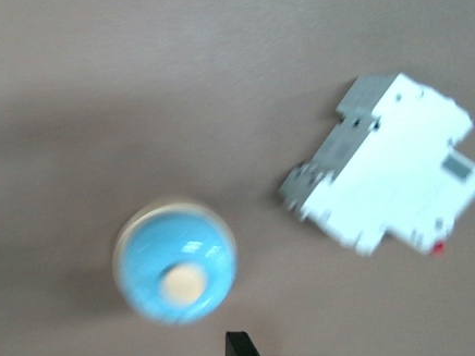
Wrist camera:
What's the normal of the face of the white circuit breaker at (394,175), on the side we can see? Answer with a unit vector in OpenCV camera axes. (0.23, 0.21, -0.95)
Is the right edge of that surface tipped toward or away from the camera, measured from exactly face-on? away
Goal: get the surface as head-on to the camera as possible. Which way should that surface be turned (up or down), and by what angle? turn it up by 14 deg
